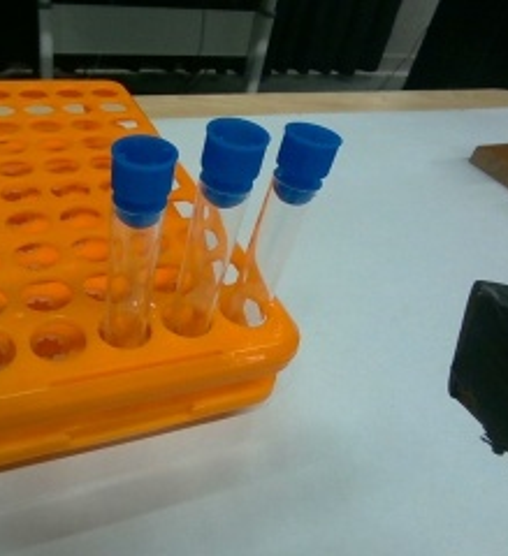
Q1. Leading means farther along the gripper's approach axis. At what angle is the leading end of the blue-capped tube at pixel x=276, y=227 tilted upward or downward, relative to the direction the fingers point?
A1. downward by 61 degrees

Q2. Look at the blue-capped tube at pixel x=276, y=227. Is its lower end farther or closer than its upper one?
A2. farther

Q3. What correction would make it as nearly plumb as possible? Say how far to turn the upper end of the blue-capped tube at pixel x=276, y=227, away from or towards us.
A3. turn it away from us by 6 degrees

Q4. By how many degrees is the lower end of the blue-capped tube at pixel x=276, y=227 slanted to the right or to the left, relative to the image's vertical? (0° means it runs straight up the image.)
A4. to the left by 22 degrees

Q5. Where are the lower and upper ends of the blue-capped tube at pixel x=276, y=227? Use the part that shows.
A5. x=238, y=323 and x=317, y=125

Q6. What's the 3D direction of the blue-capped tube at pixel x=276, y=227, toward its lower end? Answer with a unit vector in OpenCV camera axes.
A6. x=-0.26, y=0.67, z=0.70

